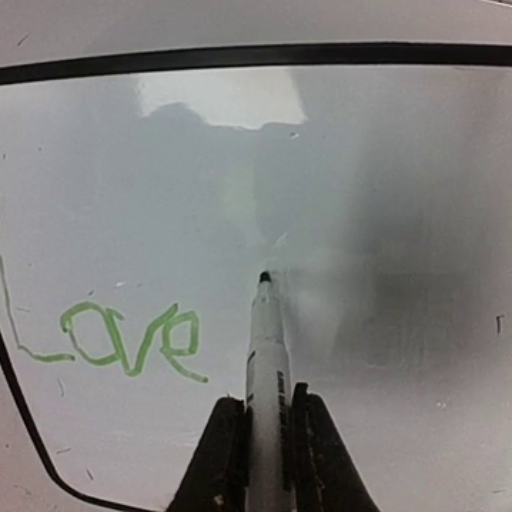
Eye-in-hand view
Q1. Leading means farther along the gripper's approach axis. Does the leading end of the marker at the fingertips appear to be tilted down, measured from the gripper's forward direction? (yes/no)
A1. Yes

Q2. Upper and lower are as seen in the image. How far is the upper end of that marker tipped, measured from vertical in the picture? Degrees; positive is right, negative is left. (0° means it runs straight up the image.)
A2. -1

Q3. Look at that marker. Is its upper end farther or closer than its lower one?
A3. Farther

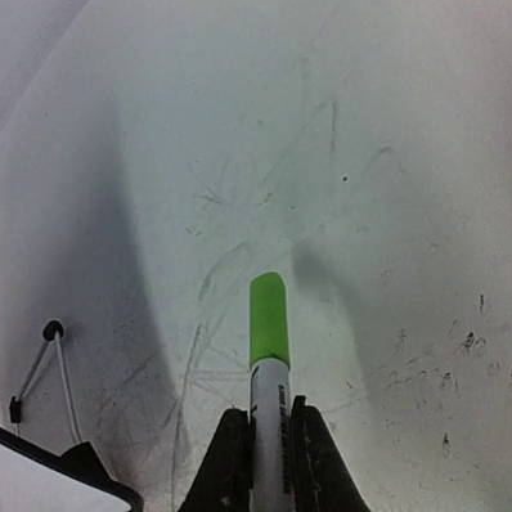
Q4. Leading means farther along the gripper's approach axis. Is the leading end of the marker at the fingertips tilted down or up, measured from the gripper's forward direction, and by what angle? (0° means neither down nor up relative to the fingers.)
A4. 4 deg down

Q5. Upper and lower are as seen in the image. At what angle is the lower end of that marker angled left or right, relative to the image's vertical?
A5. 1 deg right

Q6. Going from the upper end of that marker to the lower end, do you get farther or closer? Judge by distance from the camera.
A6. Closer

